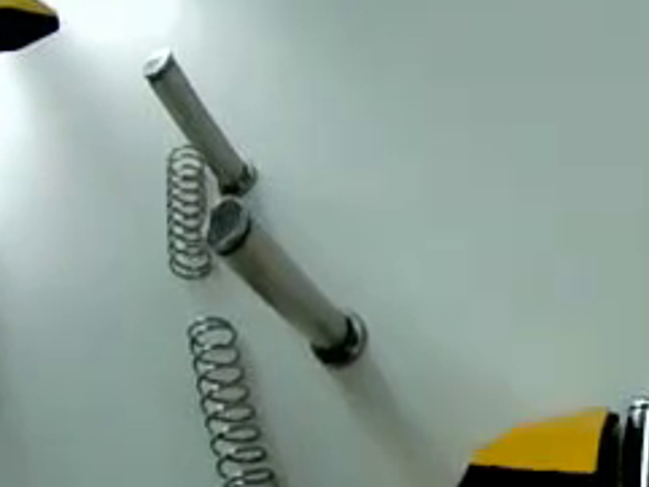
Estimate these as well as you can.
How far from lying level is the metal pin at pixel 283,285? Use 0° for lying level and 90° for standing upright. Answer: 89°
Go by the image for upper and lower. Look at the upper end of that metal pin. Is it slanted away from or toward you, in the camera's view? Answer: Toward
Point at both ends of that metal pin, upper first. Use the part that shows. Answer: 213,209 and 358,355
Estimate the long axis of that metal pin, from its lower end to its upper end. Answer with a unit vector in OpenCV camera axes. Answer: x=-0.42, y=-0.51, z=-0.75
